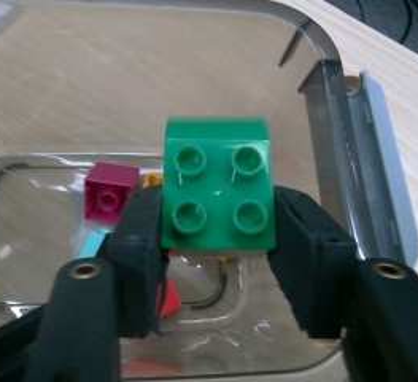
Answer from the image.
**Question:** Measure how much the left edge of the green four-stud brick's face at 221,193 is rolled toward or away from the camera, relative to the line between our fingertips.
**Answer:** 4° away

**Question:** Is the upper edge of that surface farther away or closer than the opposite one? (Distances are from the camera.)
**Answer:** Farther away

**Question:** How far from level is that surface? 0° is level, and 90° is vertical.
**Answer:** 12°

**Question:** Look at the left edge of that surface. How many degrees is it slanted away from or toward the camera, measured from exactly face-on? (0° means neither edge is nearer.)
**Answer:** 2° toward

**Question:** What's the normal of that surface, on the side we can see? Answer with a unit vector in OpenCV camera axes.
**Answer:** (0.00, -0.17, -0.99)

